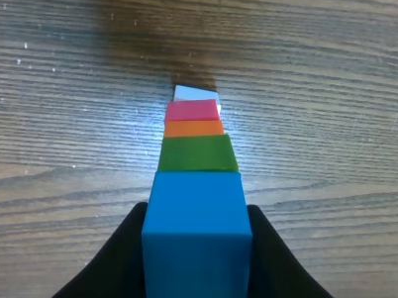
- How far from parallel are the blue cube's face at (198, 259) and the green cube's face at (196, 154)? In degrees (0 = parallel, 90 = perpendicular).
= 79°
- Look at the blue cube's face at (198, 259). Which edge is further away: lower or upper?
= the lower edge
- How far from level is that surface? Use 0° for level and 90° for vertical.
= 7°
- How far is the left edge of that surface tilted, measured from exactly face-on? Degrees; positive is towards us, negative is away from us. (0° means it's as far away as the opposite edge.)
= 0
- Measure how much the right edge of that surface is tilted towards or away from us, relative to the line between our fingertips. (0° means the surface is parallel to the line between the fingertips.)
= 0°
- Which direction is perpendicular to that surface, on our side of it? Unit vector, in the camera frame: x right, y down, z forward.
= (0.00, 0.31, -0.95)
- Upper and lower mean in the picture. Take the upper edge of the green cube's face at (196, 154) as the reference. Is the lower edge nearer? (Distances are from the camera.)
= yep
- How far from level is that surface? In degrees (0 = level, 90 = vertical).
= 85°
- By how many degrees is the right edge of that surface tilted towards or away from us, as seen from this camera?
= away from us by 1°
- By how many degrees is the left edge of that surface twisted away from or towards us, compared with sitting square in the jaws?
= away from us by 1°
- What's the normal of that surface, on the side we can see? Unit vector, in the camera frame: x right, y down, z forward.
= (0.01, -0.87, -0.48)
